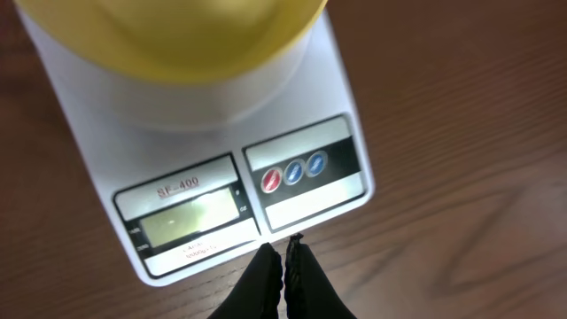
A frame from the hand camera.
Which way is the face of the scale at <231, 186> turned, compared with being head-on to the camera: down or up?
down
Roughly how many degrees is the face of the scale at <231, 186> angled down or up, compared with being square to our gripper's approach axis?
18 deg up
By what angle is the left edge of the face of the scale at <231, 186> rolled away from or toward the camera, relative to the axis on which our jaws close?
14 deg toward
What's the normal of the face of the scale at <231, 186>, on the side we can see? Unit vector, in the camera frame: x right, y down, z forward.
(0.23, 0.14, -0.96)
